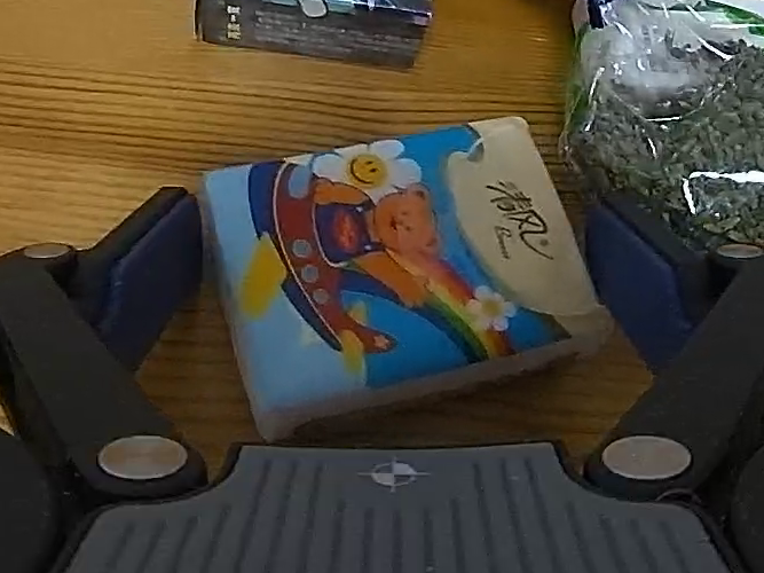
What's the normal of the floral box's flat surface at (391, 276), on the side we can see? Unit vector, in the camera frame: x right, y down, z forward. x=0.13, y=-0.32, z=-0.94
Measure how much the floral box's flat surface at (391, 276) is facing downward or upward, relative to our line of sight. up by 19°
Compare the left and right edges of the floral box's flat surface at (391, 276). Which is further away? right
